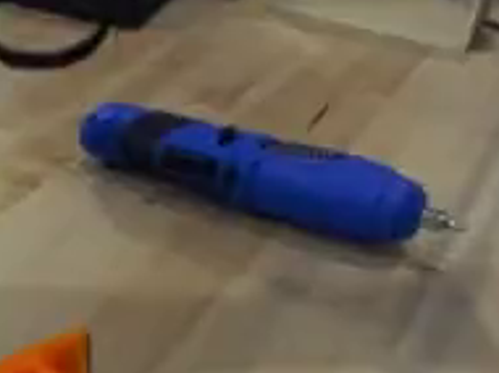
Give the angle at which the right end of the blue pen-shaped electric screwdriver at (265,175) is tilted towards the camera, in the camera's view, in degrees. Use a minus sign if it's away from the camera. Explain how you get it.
Ends: right (457,229); left (82,124)
Axis, left to right (right, down, forward): (0.93, 0.28, -0.25)
Result: 14

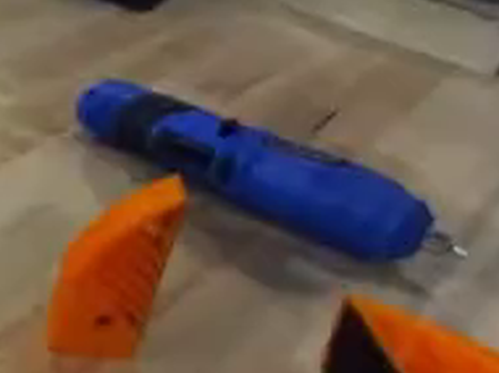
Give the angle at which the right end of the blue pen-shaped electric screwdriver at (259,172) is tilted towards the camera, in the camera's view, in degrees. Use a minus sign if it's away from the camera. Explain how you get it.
Ends: right (457,257); left (82,96)
Axis, left to right (right, down, forward): (0.88, 0.42, -0.23)
Result: 14

